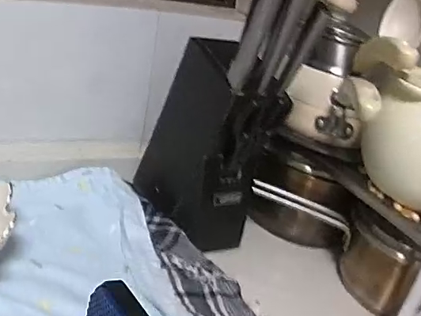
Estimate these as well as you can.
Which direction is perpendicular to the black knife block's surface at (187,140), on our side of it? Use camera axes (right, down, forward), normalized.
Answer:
x=-0.80, y=0.05, z=-0.59
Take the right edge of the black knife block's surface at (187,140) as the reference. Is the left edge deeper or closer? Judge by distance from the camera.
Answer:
deeper
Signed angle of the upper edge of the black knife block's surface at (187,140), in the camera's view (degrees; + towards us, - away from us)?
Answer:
4
